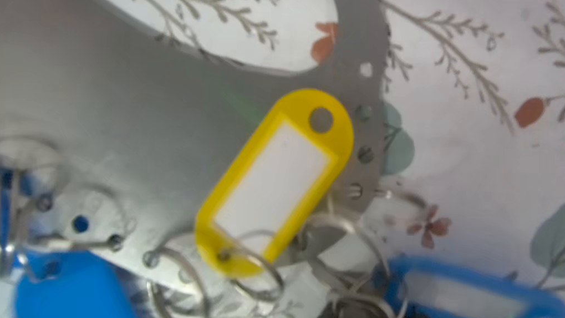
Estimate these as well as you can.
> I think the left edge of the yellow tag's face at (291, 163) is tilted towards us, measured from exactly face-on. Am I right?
No.
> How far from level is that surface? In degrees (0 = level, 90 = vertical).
2 degrees.
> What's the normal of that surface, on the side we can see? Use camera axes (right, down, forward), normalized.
[-0.22, 0.11, -0.97]
